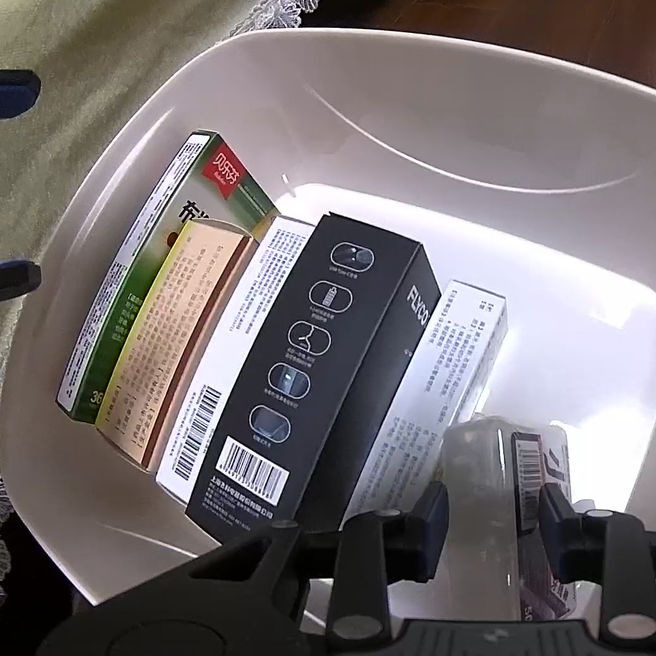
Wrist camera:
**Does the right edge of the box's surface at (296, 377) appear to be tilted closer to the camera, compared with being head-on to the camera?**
Yes.

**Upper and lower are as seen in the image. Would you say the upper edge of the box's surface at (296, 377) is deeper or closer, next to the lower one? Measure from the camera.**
Deeper.

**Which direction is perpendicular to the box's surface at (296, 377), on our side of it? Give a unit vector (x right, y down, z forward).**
x=-0.36, y=-0.34, z=-0.87

